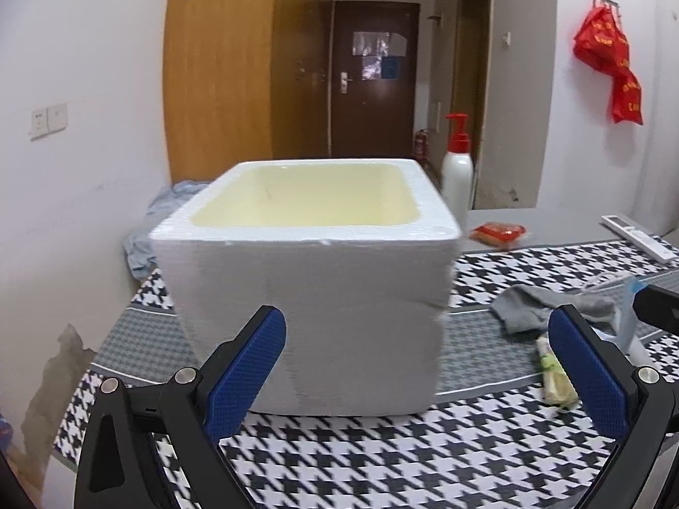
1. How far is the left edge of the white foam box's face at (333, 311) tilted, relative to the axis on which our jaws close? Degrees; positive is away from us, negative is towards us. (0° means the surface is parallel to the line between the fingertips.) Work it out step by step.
Normal (right, down, forward): (-0.05, 0.51, -0.86)
Line between the fingertips: (0.97, 0.02, -0.22)
Result: -9
